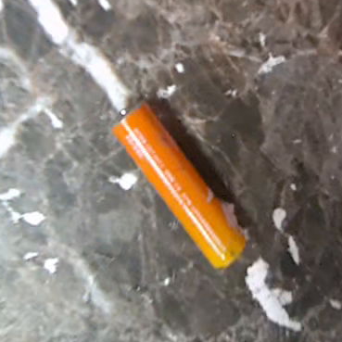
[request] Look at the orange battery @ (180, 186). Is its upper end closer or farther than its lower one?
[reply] Closer
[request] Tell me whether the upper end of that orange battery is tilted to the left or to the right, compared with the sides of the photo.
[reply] Left
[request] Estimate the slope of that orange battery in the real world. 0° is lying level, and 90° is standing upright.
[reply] 1°
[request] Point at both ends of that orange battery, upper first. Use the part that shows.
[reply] (126, 116) and (236, 258)
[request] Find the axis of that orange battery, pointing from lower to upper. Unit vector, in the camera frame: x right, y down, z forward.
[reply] x=-0.64, y=-0.75, z=-0.16
